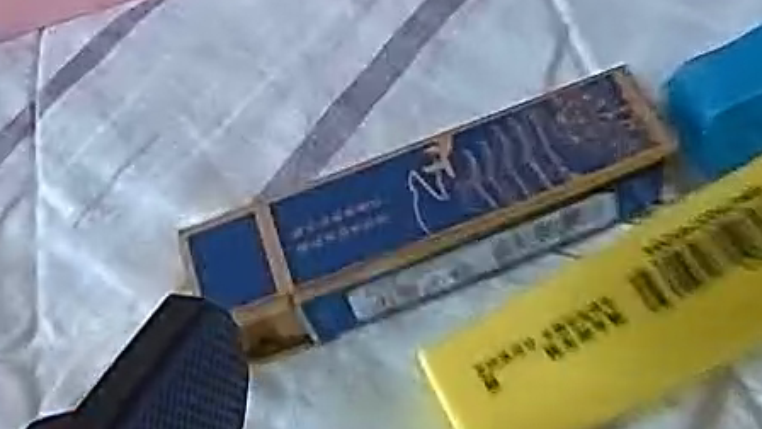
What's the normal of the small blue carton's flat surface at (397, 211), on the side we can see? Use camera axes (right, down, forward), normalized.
x=-0.18, y=-0.52, z=-0.83
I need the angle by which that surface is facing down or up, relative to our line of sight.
up by 32°
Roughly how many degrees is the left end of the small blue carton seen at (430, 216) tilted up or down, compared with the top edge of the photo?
down by 21°
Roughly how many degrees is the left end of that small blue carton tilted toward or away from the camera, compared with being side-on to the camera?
toward by 4°
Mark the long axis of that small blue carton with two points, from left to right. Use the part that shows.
(194, 304) and (667, 122)
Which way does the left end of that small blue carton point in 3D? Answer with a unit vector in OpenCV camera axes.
x=-0.93, y=0.36, z=-0.02
